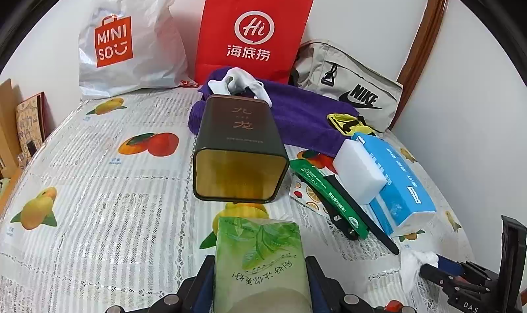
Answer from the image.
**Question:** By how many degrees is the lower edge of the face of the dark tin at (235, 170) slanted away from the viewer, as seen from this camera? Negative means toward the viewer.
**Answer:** 42

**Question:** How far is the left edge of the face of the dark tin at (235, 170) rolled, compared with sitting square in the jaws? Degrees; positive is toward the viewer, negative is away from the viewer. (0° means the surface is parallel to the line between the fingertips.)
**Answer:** 7

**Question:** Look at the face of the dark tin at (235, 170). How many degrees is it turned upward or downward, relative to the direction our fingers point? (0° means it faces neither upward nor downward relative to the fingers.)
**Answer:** 38 deg down

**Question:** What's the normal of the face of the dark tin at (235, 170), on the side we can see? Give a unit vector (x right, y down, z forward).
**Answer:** (0.13, 0.62, -0.77)

